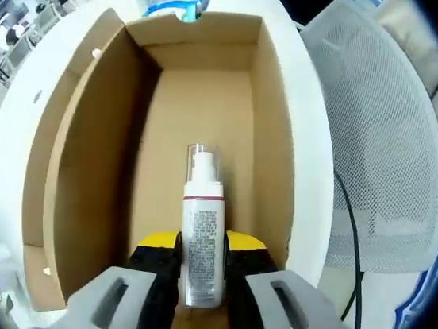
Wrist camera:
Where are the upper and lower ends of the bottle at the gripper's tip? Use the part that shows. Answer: (x=204, y=144) and (x=201, y=307)
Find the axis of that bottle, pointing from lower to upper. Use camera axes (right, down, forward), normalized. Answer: x=-0.03, y=-0.91, z=0.42
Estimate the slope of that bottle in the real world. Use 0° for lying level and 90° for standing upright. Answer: 12°
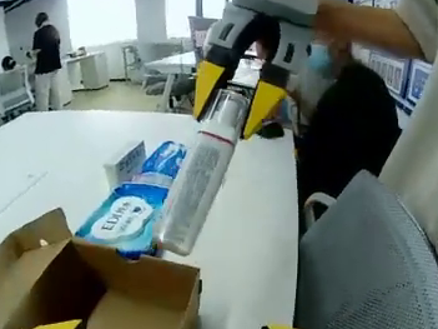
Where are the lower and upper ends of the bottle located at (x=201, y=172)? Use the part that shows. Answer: (x=167, y=251) and (x=234, y=92)
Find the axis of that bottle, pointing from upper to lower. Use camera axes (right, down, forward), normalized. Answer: x=-0.36, y=0.88, z=-0.31
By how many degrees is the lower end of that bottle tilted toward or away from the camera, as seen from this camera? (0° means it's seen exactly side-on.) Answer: 17° toward
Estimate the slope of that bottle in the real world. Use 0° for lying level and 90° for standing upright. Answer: 40°
